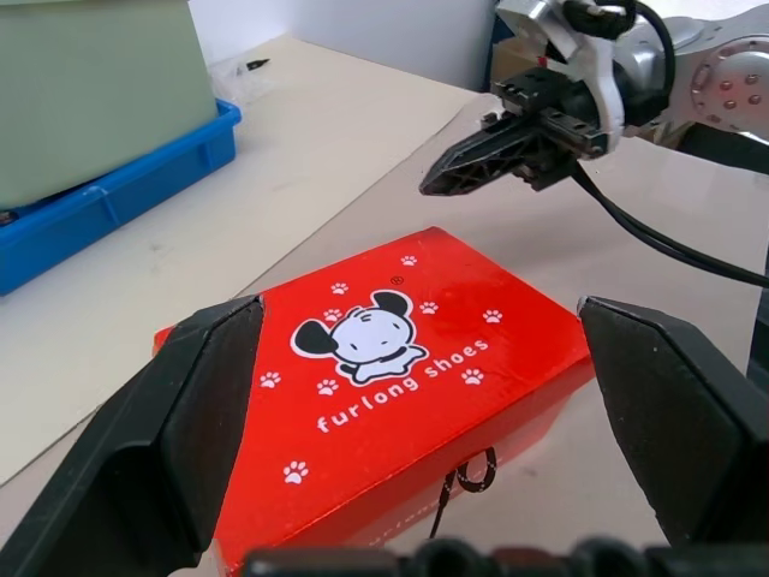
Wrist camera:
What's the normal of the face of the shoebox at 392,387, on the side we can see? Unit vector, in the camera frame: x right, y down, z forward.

[0.00, -0.71, -0.71]

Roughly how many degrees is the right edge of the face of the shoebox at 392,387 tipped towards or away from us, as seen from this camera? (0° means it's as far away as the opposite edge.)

1 degree away

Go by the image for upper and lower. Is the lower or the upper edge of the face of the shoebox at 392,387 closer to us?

Lower

